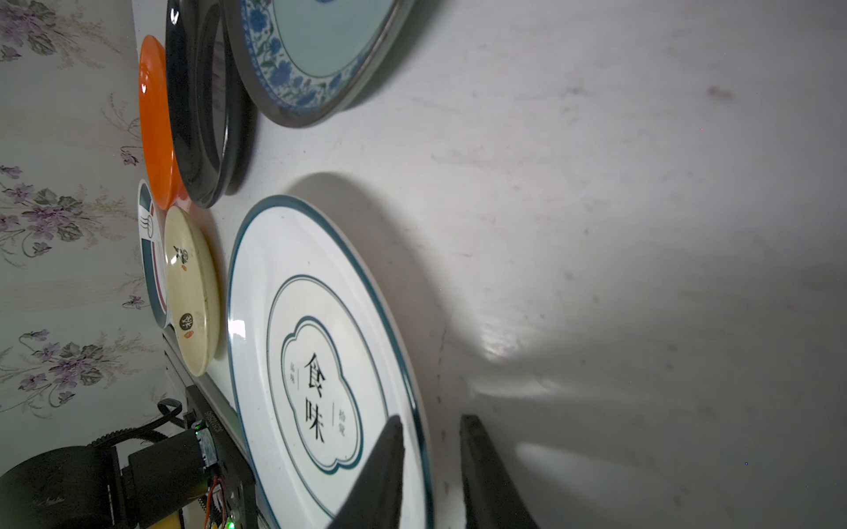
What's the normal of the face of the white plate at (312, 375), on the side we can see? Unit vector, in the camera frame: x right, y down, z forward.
x=-0.64, y=0.11, z=-0.76
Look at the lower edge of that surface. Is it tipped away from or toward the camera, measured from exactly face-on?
away
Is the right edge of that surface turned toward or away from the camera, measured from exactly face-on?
toward
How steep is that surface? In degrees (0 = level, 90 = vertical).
1°
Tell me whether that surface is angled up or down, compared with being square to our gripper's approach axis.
up
